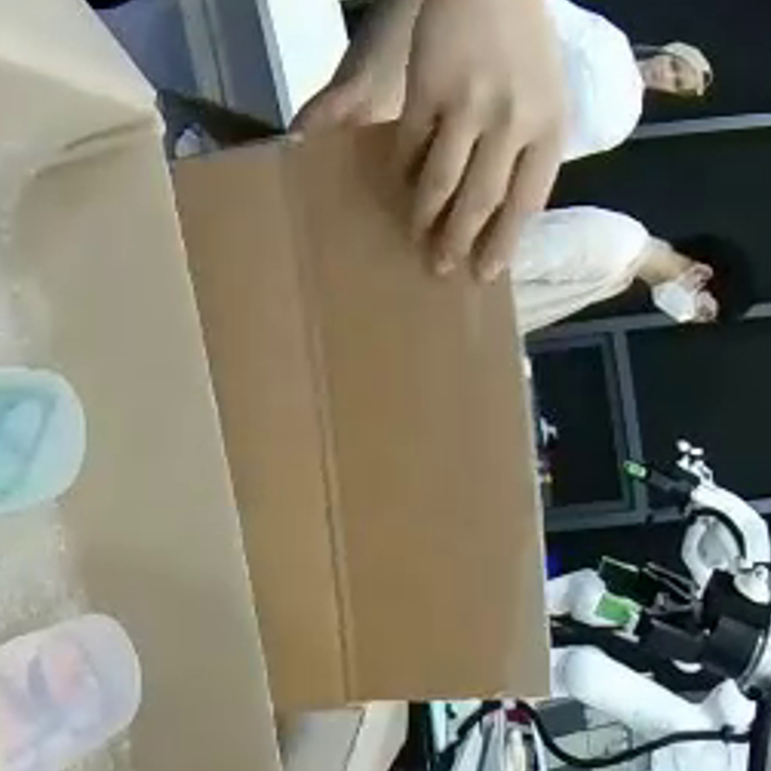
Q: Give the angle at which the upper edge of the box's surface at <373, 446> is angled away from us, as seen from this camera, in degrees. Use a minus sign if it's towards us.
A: -4
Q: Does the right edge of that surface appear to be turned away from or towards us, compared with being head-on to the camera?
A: towards
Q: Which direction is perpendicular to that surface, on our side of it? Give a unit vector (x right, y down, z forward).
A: [-0.17, 0.01, -0.99]
